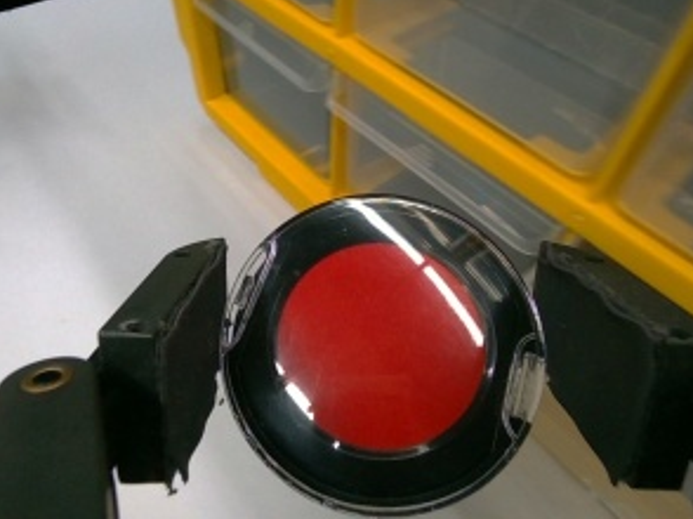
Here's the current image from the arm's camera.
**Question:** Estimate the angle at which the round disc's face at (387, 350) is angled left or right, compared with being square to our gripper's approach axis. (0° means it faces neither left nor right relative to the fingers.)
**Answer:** 6° left

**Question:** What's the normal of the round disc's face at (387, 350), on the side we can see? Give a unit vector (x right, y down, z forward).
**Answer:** (-0.04, -0.30, -0.95)

